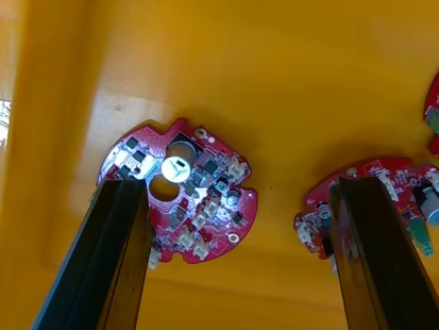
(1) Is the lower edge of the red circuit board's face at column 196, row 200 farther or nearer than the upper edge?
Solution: farther
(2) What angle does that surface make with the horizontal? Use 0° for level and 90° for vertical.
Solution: 10°
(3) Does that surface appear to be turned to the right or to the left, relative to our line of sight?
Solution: to the left
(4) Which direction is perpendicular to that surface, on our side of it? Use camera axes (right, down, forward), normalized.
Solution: (-0.14, 0.57, -0.81)
